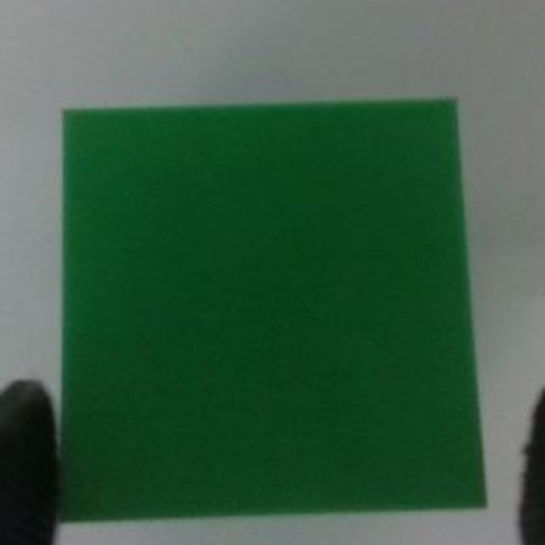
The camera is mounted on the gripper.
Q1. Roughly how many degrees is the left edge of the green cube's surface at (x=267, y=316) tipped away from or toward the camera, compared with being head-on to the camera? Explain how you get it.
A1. Normal (right, down, forward): (0.04, -0.10, -0.99)
Result: Toward the camera by 2 degrees

